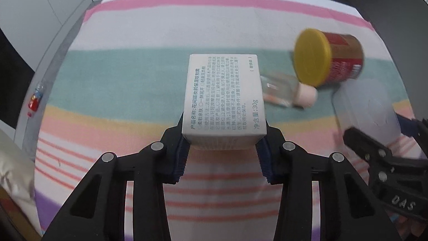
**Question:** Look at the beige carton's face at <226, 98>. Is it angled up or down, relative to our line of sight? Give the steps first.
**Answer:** Normal (right, down, forward): (0.01, -0.33, -0.94)
Result: Up.

